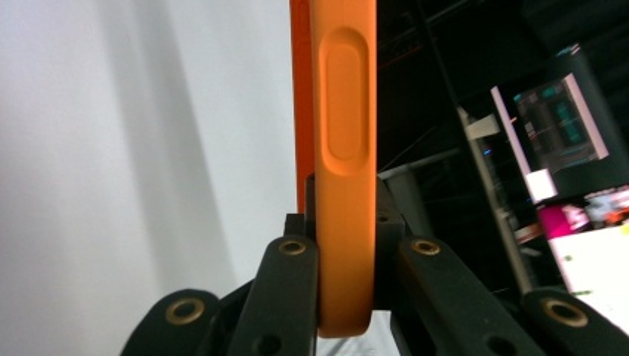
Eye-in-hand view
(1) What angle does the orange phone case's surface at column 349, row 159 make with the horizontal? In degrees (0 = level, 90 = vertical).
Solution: 65°
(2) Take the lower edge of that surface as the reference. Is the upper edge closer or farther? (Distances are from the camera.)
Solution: closer
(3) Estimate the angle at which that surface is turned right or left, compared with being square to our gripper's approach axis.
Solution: 0°
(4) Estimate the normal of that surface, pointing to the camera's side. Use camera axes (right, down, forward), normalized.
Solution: (0.00, 0.20, -0.98)
